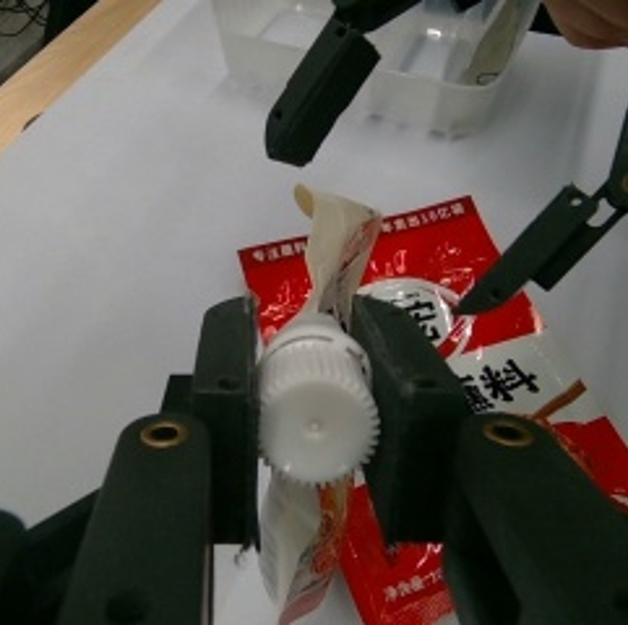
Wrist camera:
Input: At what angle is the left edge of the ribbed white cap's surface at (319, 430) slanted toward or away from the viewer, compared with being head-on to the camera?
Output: toward by 5 degrees
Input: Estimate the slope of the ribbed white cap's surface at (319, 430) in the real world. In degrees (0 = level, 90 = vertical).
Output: 45 degrees
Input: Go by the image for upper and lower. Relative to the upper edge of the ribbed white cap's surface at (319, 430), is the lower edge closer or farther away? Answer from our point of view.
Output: farther away
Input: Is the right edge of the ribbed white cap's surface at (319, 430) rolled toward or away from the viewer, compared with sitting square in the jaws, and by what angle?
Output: toward by 2 degrees
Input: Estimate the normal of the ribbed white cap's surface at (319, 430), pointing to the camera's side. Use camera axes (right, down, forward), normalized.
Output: x=0.08, y=0.19, z=-0.98
